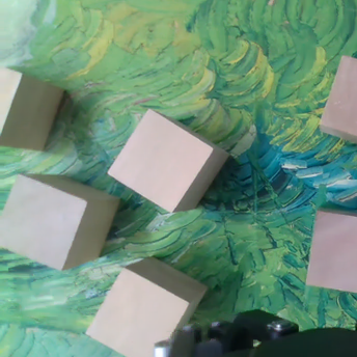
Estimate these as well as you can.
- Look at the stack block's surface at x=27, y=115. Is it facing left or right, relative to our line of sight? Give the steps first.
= Normal (right, down, forward): x=0.90, y=0.33, z=-0.30
Result: Right
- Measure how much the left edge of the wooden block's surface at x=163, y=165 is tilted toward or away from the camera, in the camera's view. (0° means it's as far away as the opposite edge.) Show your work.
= Normal (right, down, forward): x=-0.30, y=-0.01, z=-0.95
Result: Away by 19 degrees
